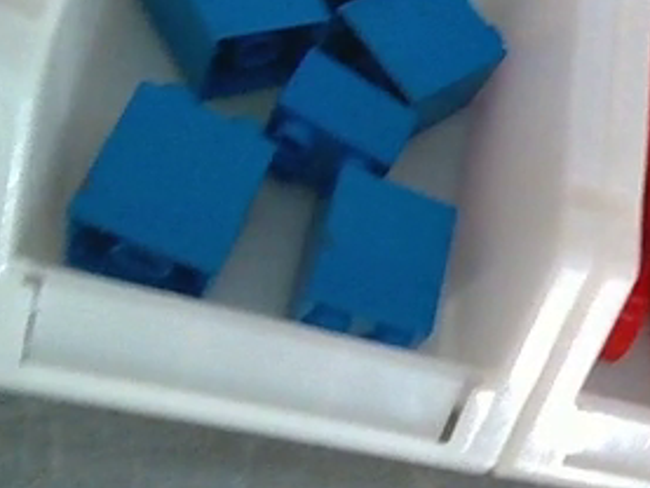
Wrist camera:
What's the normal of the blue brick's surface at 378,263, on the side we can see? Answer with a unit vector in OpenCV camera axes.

x=0.23, y=-0.38, z=-0.89

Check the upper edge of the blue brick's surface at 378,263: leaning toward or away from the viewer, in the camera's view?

Away from the viewer

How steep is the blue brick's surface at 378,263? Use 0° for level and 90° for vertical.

1°

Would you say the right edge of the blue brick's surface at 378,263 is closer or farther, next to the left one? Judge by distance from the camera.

Farther

